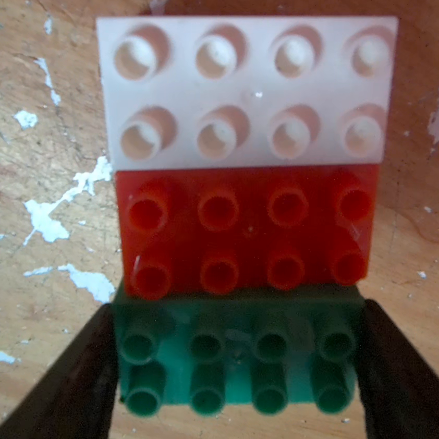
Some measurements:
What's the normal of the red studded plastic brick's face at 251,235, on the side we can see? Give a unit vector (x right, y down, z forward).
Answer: (0.01, 0.48, -0.88)
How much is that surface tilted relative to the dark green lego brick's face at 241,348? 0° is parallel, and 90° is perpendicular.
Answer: 3°.
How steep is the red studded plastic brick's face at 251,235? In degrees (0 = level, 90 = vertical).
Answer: 1°.
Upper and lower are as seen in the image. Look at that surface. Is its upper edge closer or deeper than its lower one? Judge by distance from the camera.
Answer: Closer.
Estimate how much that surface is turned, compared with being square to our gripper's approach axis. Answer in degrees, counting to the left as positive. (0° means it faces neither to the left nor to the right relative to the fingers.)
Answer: -4
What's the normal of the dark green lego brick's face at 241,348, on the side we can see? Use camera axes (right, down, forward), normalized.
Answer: (-0.04, 0.45, -0.89)
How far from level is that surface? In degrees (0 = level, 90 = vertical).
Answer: 4°.
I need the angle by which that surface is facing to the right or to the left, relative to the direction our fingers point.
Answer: Right by 1°.
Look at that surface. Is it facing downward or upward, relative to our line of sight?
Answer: Down.
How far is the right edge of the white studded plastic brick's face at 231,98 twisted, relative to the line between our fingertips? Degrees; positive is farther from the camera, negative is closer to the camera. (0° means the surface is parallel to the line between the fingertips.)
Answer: 4
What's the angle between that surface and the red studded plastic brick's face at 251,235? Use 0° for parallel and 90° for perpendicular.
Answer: 2°.
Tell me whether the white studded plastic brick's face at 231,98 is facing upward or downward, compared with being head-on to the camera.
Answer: Down.
